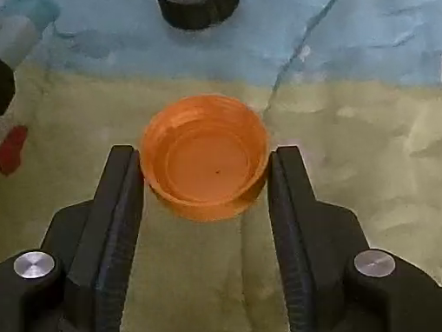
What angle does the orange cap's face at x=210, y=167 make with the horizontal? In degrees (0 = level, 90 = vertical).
5 degrees

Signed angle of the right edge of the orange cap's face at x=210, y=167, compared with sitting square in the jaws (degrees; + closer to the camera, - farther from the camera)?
12

